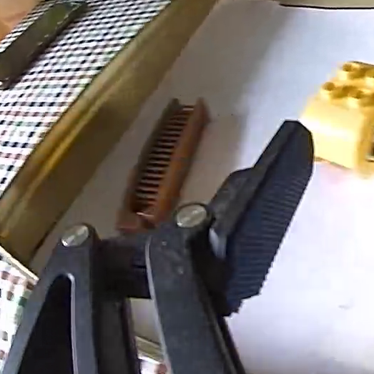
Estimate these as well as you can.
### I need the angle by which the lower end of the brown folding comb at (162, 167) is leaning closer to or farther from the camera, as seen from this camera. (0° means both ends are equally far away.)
37 degrees closer to the camera

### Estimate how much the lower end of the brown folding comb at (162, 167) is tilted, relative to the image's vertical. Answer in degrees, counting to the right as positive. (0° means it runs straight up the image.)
-24

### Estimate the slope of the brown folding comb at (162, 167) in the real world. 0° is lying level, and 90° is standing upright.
2 degrees

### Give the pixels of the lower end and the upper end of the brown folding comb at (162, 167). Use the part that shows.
(133, 239) and (196, 96)

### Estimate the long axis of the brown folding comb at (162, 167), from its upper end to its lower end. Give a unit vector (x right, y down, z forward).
x=-0.32, y=0.76, z=-0.57

